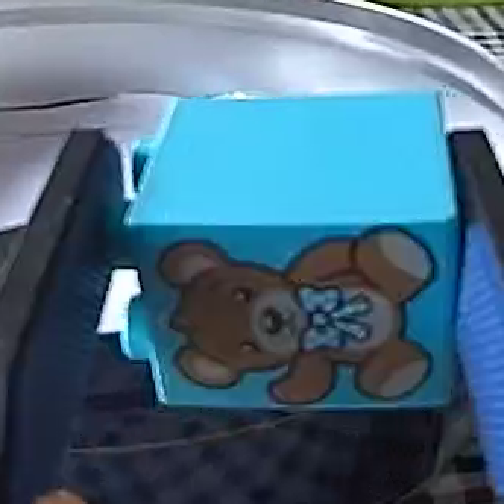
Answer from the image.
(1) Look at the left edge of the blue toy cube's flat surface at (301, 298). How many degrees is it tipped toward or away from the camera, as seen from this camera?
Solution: 7 degrees away from the camera
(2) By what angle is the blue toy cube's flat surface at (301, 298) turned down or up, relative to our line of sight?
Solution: 42 degrees down
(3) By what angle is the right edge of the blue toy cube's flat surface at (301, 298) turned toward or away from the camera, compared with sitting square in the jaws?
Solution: 7 degrees toward the camera
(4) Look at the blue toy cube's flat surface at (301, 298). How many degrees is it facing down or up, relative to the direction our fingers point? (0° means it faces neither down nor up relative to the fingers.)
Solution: 3 degrees down
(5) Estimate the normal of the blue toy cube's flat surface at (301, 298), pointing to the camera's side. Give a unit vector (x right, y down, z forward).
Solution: [-0.13, 0.62, -0.77]
